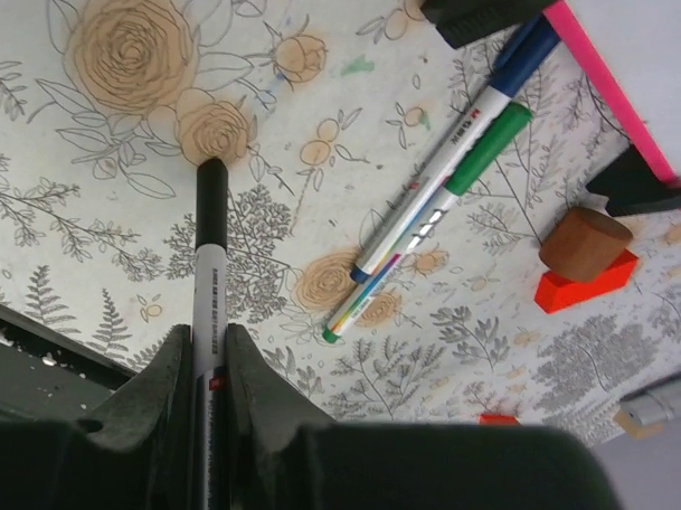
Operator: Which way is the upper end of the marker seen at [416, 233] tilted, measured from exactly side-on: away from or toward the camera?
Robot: Toward
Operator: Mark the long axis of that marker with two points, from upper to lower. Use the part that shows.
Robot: [524, 107] and [324, 339]
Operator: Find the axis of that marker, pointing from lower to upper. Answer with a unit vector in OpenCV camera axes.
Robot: [0.55, -0.74, -0.39]
